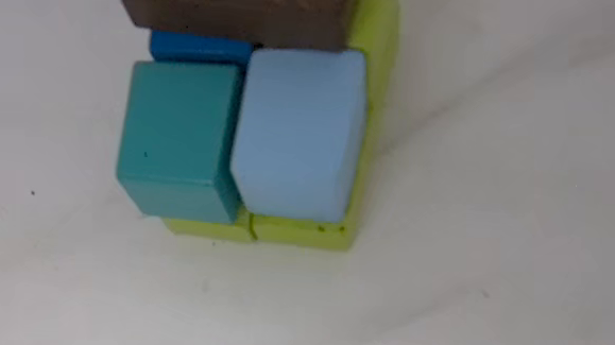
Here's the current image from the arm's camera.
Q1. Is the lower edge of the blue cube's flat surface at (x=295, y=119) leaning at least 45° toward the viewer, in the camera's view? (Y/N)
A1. N

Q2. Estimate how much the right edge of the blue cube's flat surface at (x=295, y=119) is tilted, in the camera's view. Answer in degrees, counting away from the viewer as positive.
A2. -8

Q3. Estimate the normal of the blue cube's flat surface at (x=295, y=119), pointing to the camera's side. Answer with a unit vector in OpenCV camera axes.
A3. [-0.11, -0.32, -0.94]

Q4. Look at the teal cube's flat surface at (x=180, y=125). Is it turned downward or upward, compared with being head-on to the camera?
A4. up

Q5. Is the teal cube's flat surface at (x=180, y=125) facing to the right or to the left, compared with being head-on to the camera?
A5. left

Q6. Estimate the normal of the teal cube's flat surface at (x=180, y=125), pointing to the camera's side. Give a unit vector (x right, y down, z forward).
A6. [-0.14, -0.34, -0.93]

